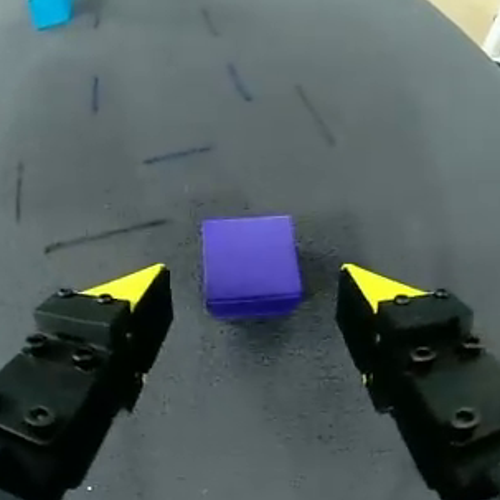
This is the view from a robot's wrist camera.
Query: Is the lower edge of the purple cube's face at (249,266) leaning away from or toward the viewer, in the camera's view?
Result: Toward the viewer.
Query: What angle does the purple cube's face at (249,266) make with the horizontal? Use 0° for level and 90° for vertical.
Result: 2°.
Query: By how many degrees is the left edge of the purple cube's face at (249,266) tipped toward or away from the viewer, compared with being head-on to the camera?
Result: Toward the viewer by 1°.
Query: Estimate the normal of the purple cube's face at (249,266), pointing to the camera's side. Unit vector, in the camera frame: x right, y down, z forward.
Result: [0.02, -0.33, -0.94]
